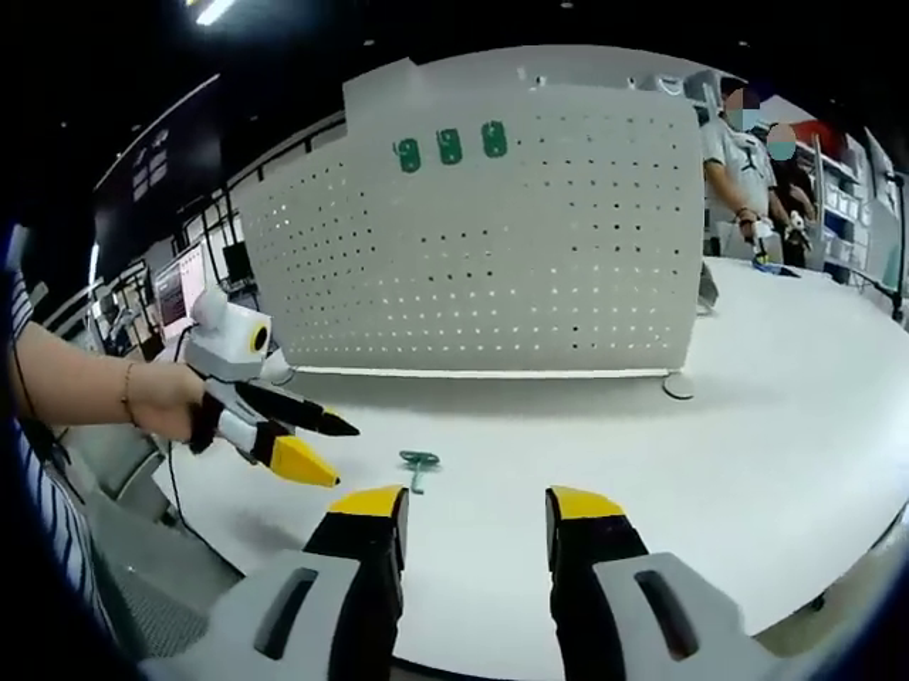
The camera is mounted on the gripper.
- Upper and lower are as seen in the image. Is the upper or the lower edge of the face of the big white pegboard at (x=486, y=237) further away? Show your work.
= Normal (right, down, forward): [-0.28, 0.48, -0.83]
Result: Lower
